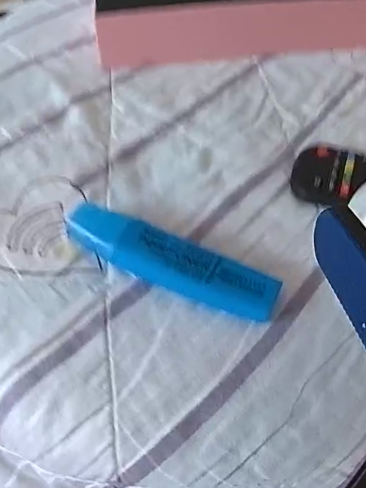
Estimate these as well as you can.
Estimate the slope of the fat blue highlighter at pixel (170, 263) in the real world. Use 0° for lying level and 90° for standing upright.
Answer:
2°
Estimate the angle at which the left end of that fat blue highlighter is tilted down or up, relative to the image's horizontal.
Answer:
up by 23°
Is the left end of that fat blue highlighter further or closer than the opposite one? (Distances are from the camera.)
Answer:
further
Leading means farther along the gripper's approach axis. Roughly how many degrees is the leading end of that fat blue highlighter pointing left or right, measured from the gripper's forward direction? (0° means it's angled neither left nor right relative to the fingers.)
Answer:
left by 60°
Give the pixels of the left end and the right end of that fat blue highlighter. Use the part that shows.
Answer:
(68, 215) and (275, 304)
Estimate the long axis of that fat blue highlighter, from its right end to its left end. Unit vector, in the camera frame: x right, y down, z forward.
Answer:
x=-0.90, y=-0.38, z=0.21
